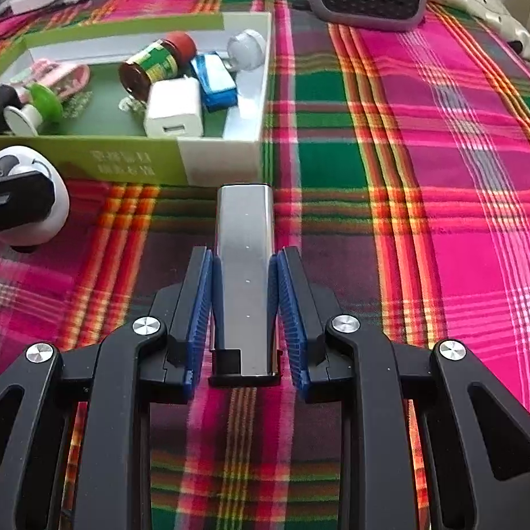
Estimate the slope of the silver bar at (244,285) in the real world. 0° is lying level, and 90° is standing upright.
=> 3°
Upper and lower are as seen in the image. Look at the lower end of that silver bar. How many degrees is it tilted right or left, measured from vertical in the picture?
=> 1° left
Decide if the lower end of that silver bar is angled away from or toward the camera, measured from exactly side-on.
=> toward
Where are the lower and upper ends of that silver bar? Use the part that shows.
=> (243,386) and (245,184)
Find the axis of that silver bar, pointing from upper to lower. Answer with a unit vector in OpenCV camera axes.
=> (0.03, 0.87, -0.49)
